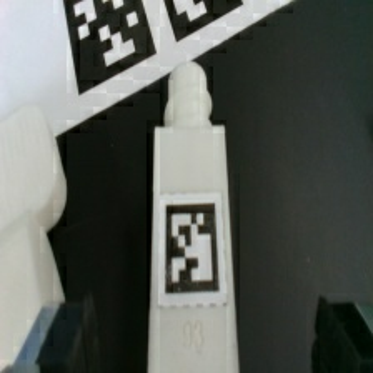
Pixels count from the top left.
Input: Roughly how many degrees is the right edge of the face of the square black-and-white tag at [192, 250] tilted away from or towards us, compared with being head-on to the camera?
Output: 1° away from us
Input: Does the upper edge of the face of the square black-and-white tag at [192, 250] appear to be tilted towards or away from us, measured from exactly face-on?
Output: away from us
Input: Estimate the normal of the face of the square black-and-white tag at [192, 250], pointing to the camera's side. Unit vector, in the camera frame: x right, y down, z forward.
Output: (-0.01, -0.47, -0.88)
